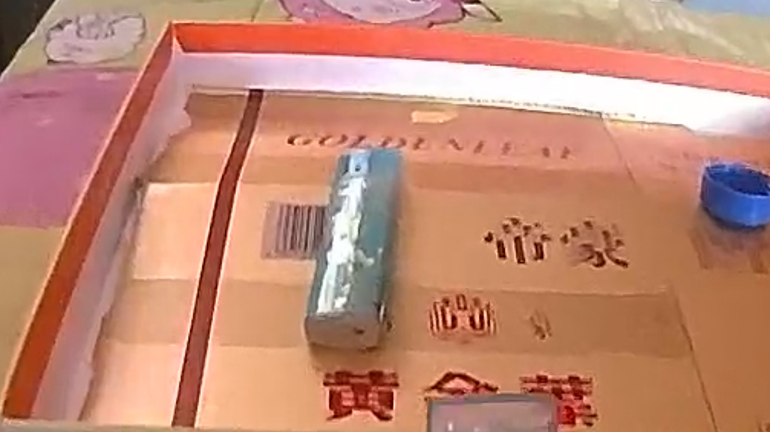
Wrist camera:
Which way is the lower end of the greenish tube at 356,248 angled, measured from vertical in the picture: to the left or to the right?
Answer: left
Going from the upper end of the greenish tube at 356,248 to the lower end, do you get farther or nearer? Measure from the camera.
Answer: nearer
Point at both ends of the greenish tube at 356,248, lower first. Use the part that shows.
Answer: 341,349 and 372,147
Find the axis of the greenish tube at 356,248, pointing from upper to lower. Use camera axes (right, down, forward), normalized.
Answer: x=-0.08, y=0.63, z=-0.77
